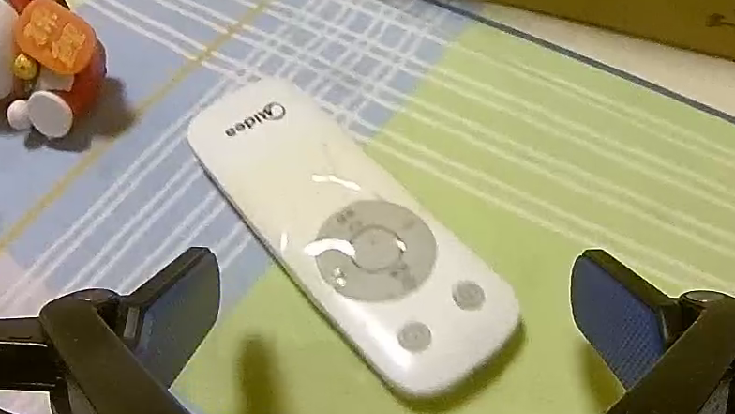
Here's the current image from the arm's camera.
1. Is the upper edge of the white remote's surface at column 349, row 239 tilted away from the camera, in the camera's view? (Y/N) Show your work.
Normal (right, down, forward): [-0.06, -0.55, -0.83]
Result: Y
